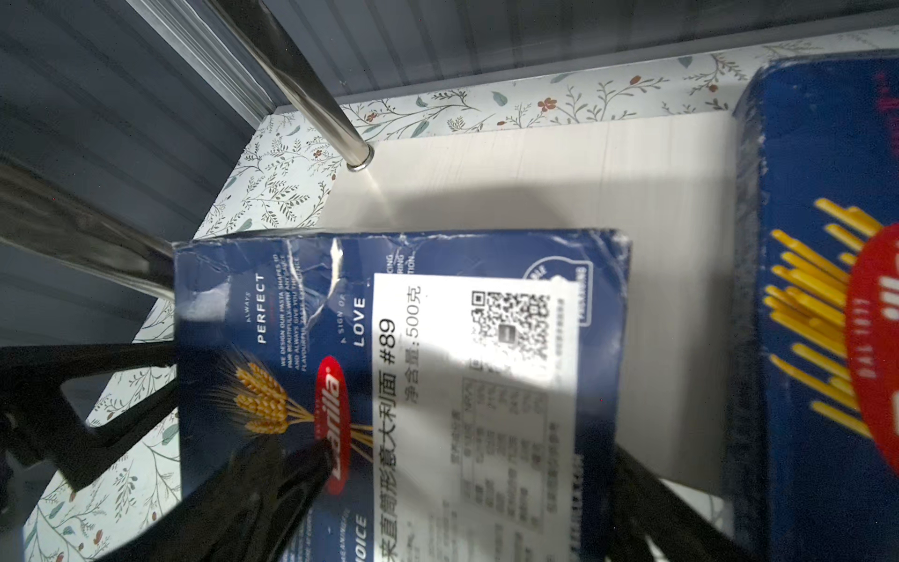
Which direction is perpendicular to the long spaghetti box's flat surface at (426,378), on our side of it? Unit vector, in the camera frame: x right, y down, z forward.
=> [-0.42, 0.04, -0.91]
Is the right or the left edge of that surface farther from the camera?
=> left
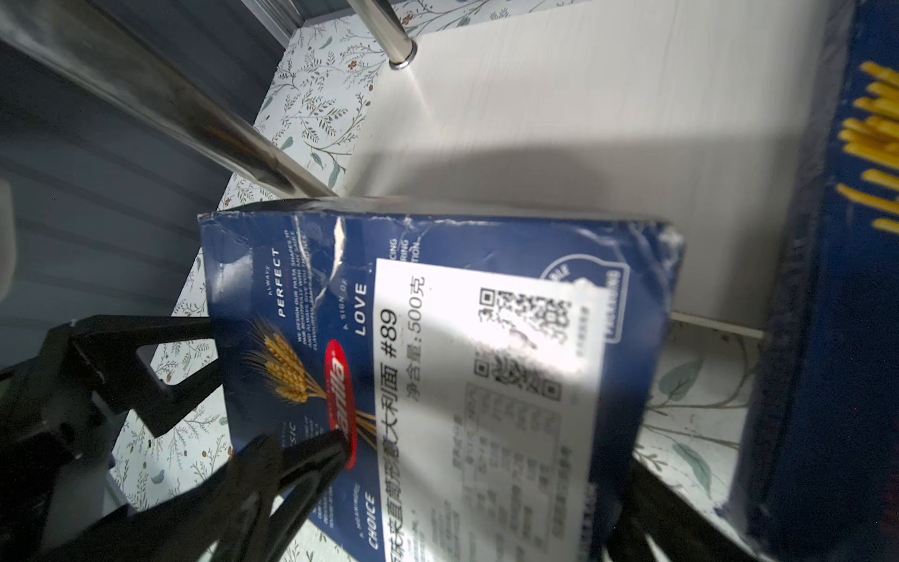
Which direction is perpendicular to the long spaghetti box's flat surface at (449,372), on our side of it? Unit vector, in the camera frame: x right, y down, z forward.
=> [-0.53, 0.16, -0.83]
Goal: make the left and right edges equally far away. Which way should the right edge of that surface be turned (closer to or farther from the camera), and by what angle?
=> turn it 35° farther from the camera
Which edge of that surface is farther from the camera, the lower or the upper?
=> lower
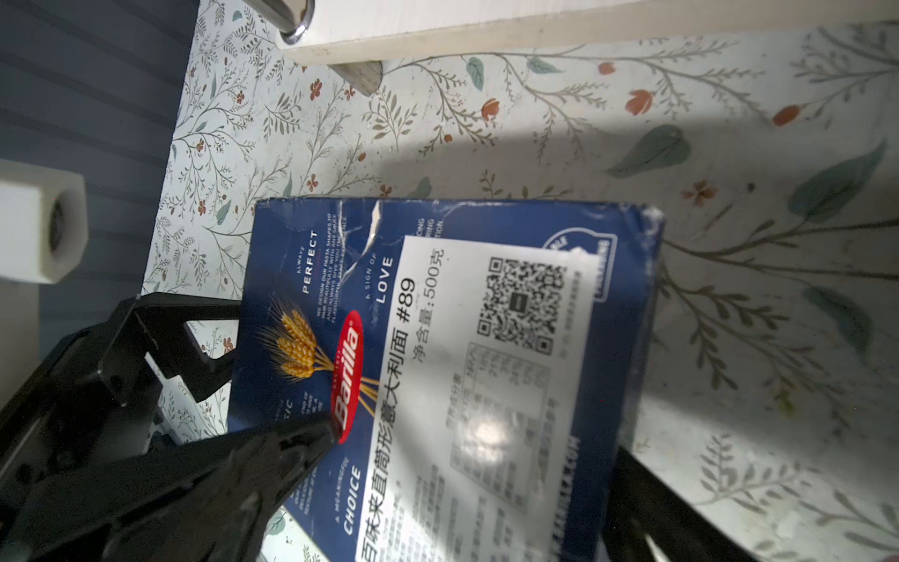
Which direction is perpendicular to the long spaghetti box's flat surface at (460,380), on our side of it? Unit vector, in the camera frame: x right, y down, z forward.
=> [-0.55, -0.08, -0.83]
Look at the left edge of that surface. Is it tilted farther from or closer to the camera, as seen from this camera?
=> farther
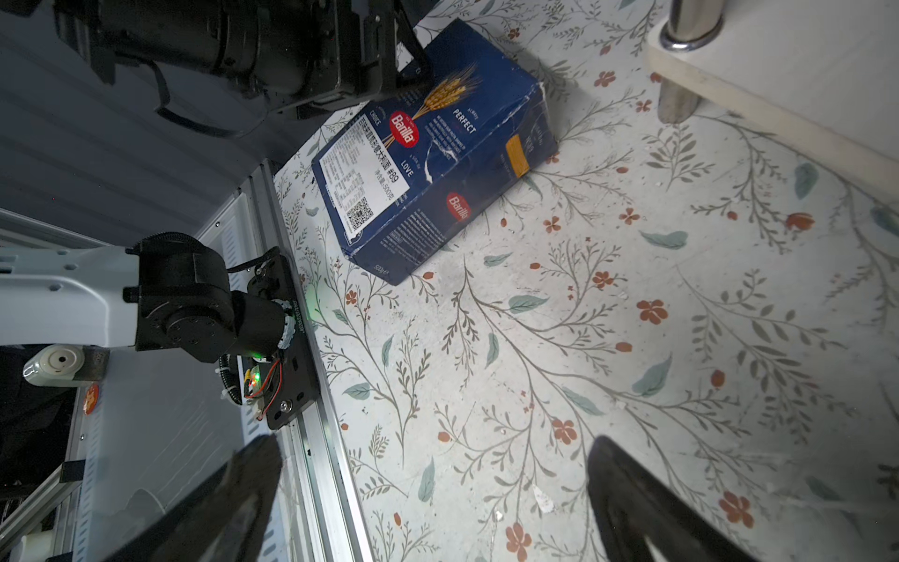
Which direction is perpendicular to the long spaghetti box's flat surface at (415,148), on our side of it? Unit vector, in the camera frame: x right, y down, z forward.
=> [-0.39, -0.32, -0.86]
